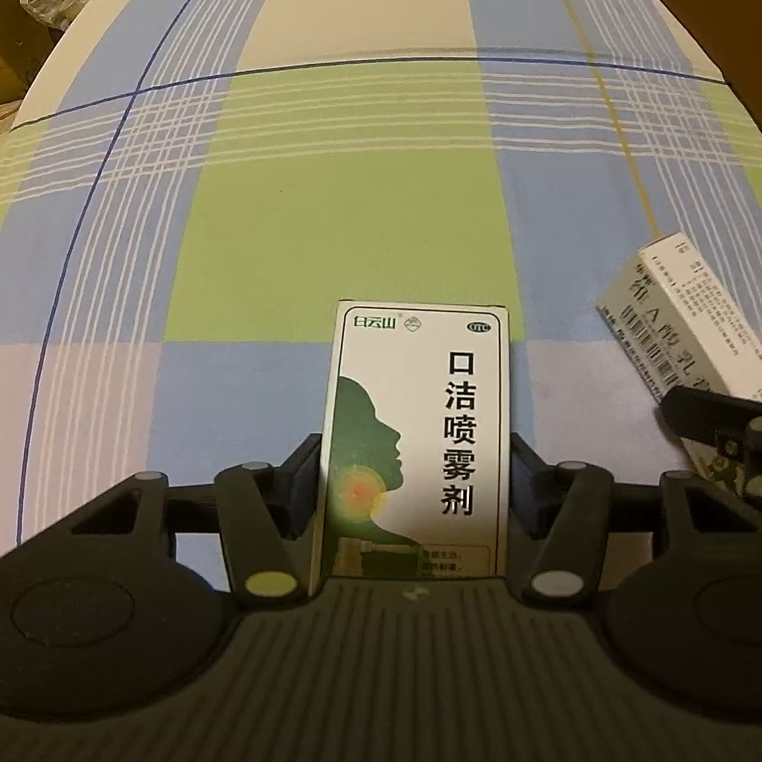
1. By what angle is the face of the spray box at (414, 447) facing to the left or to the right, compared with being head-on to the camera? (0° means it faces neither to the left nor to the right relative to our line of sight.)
1 degree to the left
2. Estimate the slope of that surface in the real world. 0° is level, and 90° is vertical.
0 degrees
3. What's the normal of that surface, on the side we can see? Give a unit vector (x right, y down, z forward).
x=-0.09, y=-0.25, z=-0.96
